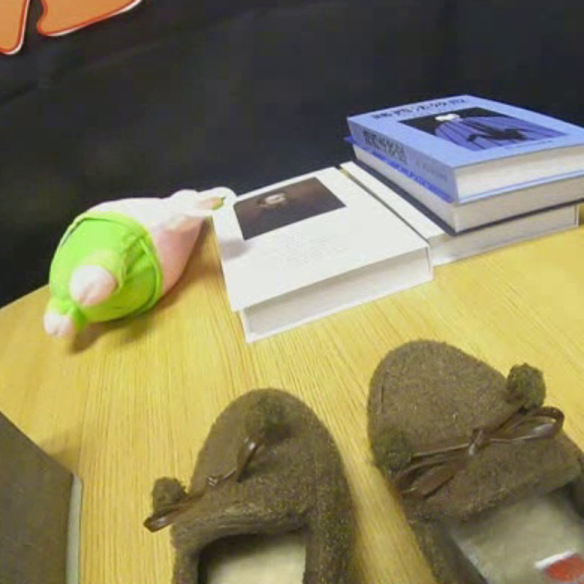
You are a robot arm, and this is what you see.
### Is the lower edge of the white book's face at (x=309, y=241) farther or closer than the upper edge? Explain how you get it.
Normal (right, down, forward): (-0.30, -0.78, -0.54)
Result: Closer

